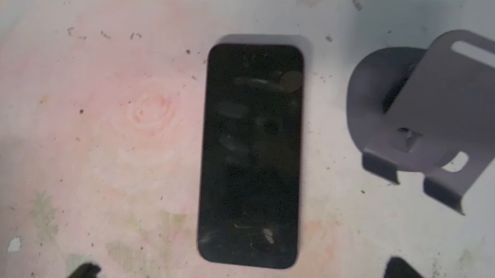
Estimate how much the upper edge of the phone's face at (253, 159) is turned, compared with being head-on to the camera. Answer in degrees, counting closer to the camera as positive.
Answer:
5
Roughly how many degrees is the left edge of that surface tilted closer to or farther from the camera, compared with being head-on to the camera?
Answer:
Farther by 3°.
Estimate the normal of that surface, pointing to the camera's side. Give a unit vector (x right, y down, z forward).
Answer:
[-0.07, 0.03, -1.00]
